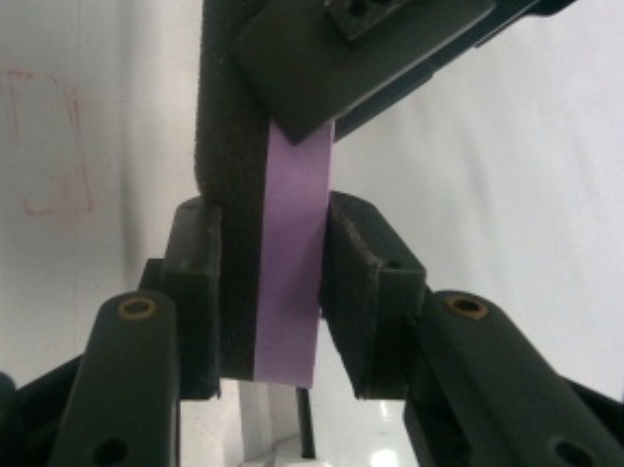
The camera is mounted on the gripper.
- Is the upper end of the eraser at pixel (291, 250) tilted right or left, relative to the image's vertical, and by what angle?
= right by 3°
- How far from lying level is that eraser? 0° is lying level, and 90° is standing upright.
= 18°
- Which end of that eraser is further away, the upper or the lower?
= lower
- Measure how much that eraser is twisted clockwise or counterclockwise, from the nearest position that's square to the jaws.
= clockwise by 1°
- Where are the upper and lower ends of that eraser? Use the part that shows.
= (298, 121) and (285, 385)
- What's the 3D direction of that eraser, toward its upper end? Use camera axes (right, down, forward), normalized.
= x=0.06, y=-0.98, z=-0.19
